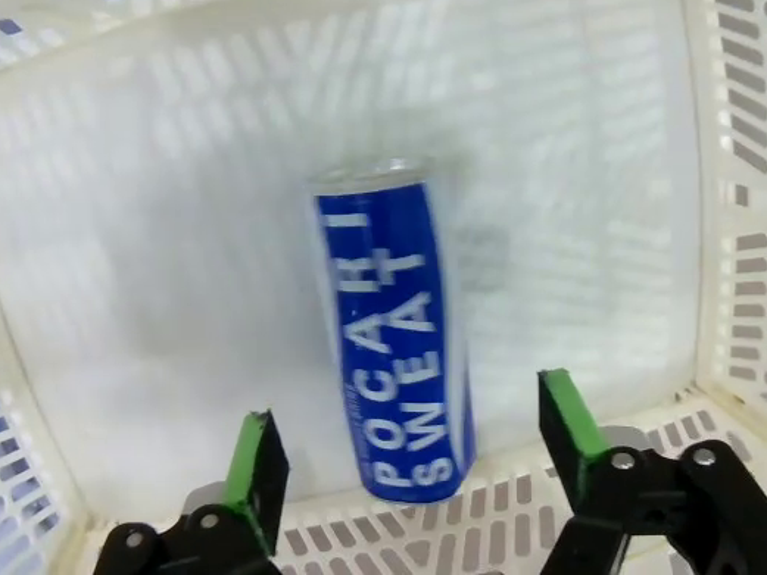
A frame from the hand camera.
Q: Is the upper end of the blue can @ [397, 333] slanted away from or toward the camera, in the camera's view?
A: toward the camera
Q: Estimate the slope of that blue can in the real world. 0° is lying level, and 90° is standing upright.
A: 1°
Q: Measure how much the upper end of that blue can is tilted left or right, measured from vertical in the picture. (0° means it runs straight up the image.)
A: 8° left
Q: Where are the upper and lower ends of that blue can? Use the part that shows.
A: [372, 163] and [421, 503]
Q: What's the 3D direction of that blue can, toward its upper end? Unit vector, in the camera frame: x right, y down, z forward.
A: (-0.14, -0.94, -0.32)
